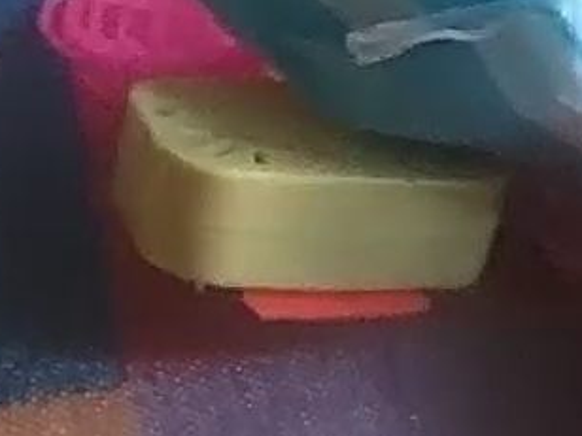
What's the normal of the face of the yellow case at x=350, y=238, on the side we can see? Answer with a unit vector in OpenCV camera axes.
x=0.33, y=0.45, z=-0.83
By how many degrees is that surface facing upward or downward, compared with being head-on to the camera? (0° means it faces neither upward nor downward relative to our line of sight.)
Downward by 30°.
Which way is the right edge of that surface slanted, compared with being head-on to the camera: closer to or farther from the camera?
Farther from the camera.
